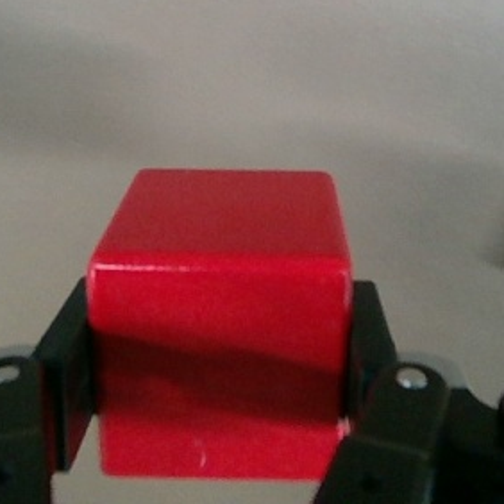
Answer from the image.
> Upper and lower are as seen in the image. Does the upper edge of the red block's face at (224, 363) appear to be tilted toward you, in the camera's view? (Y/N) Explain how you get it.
Normal (right, down, forward): [-0.04, 0.41, -0.91]
Result: Y
